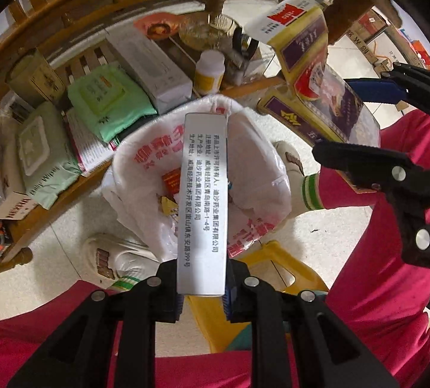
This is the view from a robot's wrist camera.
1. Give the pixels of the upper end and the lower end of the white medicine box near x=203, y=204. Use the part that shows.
x=206, y=112 and x=200, y=296
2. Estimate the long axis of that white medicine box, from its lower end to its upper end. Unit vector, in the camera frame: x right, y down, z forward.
x=0.02, y=-0.98, z=0.21
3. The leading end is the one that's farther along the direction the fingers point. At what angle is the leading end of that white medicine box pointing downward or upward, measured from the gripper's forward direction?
65° up
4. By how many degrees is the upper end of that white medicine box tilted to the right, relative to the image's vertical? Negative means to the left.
2
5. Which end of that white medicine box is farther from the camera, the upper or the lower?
Upper
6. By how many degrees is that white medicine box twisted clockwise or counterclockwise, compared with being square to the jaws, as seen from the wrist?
2° CW
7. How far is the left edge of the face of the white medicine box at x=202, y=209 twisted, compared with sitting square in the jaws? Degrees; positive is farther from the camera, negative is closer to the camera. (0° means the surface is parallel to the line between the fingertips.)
0
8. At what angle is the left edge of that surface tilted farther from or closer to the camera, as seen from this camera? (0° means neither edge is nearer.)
1° closer
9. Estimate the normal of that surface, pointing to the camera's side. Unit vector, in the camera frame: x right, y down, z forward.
x=0.07, y=-0.21, z=-0.98
